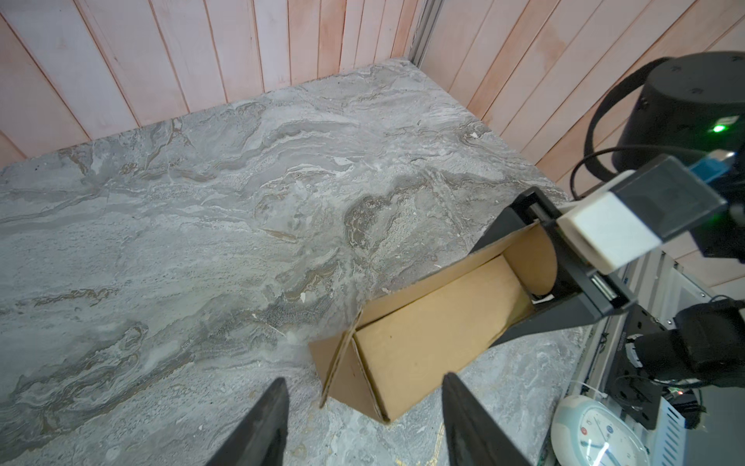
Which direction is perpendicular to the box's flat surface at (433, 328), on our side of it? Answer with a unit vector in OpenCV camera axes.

(0.34, -0.42, -0.84)

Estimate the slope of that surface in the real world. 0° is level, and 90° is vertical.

8°.

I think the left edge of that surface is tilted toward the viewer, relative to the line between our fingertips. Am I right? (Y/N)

Y

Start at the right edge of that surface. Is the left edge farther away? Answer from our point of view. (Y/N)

N

